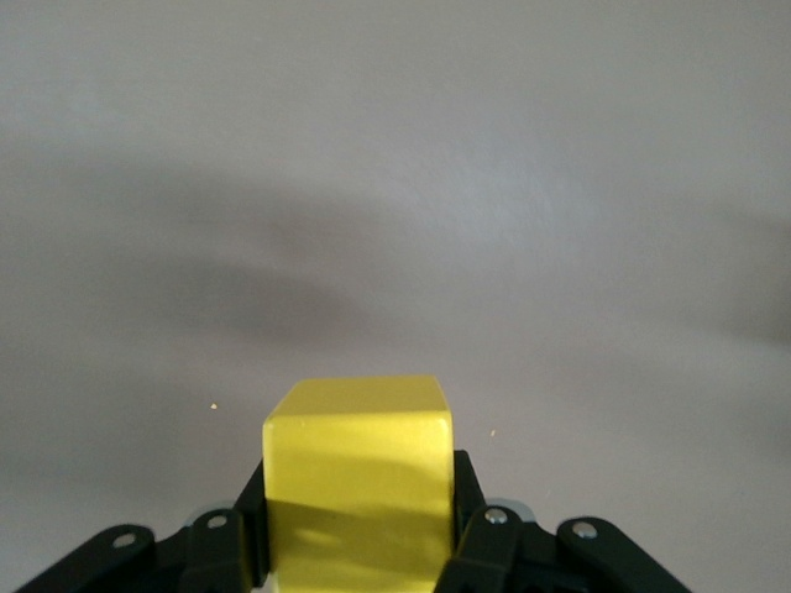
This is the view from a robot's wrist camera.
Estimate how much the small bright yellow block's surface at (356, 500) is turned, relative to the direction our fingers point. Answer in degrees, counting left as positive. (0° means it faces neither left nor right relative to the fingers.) 1
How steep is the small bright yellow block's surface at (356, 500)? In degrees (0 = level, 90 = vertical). 13°
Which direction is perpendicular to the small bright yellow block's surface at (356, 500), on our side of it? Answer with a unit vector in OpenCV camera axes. x=-0.02, y=-0.03, z=-1.00
